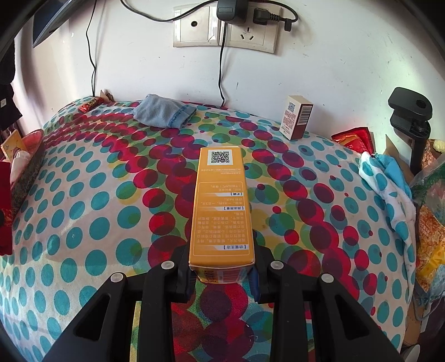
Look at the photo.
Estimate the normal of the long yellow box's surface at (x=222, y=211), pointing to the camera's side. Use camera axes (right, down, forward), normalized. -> (0.01, -0.65, -0.76)
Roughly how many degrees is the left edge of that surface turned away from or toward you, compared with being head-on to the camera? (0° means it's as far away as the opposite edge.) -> Toward me by 1°
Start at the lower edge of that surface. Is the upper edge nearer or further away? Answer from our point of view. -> Further away
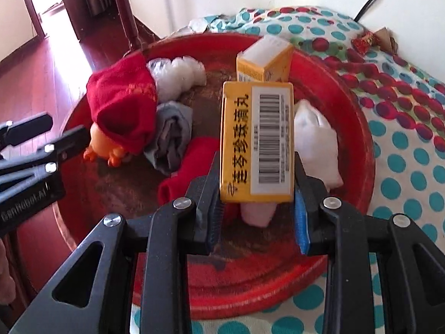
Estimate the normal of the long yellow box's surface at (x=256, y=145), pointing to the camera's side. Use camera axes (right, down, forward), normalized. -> (-0.06, 0.04, -1.00)
